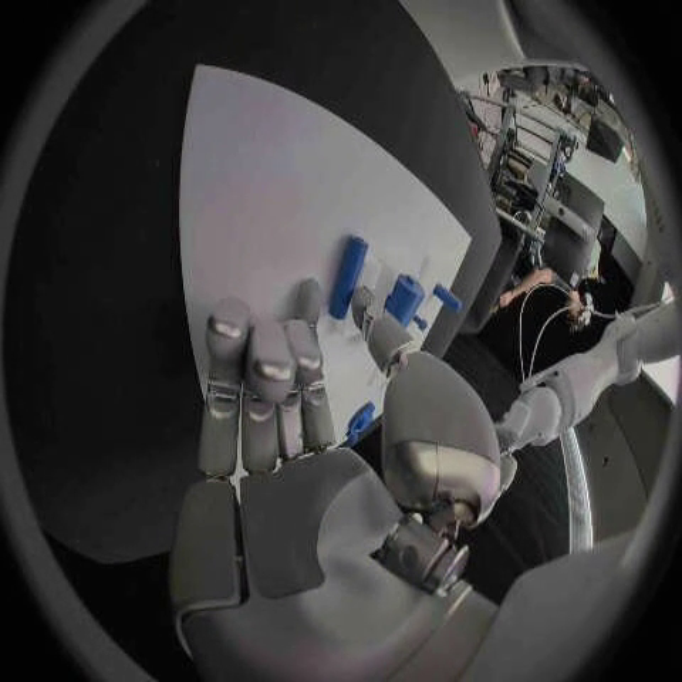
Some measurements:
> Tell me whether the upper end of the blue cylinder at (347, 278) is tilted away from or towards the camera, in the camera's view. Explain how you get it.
Ends: upper (361, 239); lower (333, 317)
Axis, lower to upper (right, down, forward): x=0.36, y=-0.72, z=-0.59
Result: towards the camera
